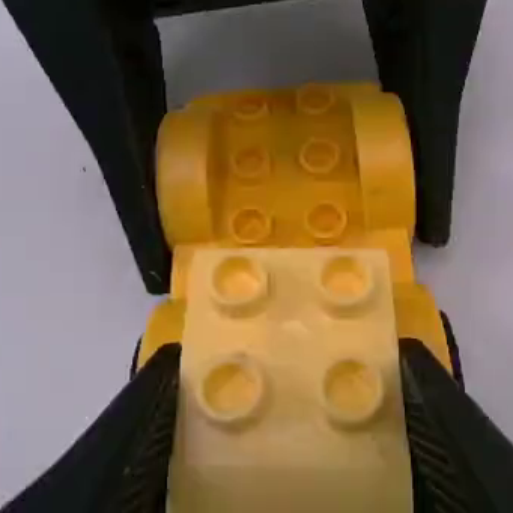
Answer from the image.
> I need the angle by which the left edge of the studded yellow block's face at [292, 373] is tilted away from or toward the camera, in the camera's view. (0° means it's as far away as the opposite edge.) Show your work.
Normal (right, down, forward): [-0.06, -0.47, -0.88]
Result: 1° away.
